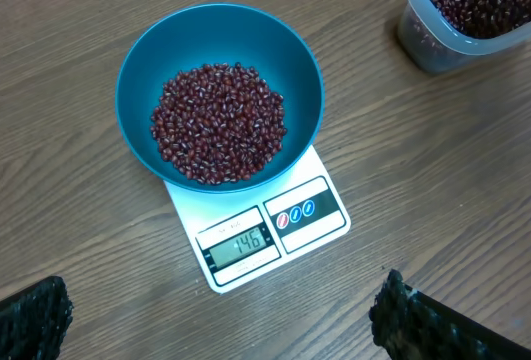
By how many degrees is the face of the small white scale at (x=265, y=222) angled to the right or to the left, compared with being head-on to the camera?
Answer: to the right by 9 degrees
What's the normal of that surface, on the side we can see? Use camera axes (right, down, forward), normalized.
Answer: x=0.15, y=-0.16, z=-0.98
